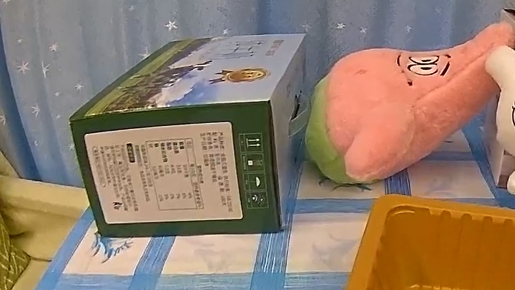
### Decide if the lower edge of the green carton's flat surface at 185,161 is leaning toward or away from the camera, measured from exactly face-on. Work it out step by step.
Normal (right, down, forward): x=-0.18, y=0.39, z=-0.90
Result: away

